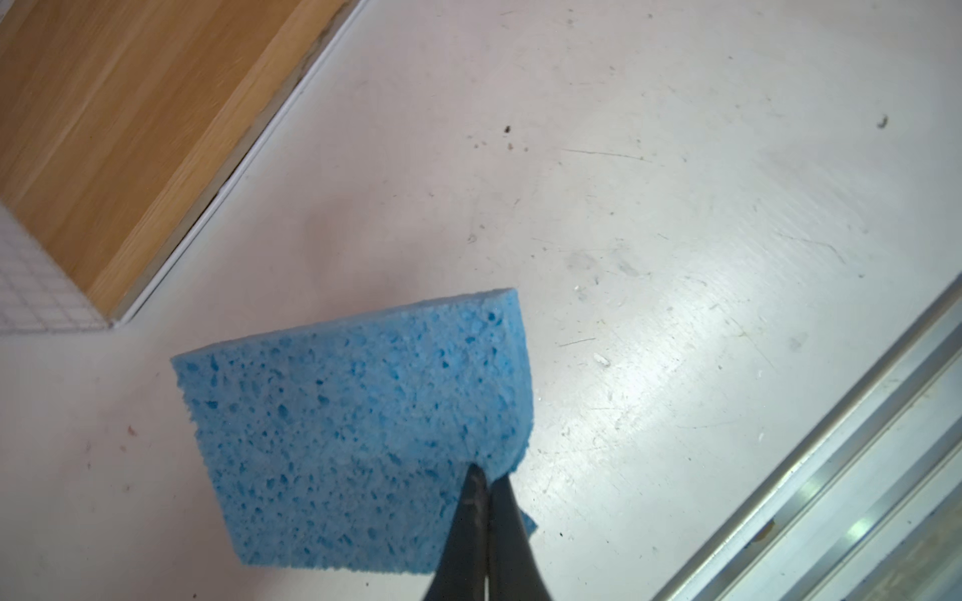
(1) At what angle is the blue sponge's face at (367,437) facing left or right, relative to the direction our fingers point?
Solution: left by 13°
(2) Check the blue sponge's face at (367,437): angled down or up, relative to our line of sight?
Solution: down
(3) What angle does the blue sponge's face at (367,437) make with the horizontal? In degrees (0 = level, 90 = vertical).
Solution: 10°
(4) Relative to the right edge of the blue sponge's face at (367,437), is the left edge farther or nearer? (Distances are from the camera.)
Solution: farther
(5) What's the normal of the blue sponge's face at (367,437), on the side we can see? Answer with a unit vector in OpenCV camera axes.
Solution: (-0.21, 0.15, -0.97)
